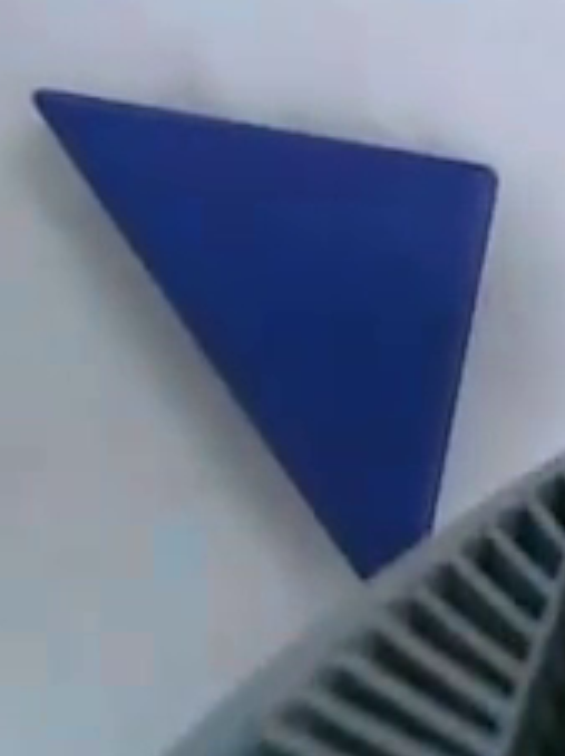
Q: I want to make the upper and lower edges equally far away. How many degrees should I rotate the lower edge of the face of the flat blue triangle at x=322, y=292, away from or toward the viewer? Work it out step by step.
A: Normal (right, down, forward): (-0.25, 0.06, -0.97)
Result: 0 degrees
